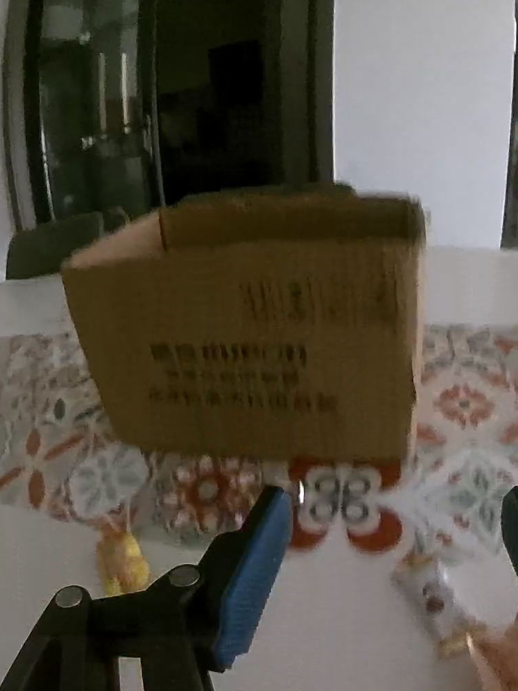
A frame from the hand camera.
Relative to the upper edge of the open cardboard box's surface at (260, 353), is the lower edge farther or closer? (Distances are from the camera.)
Farther.
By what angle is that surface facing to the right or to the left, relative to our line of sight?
To the left by 20 degrees.
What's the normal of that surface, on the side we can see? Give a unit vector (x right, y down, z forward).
(-0.29, 0.51, -0.81)
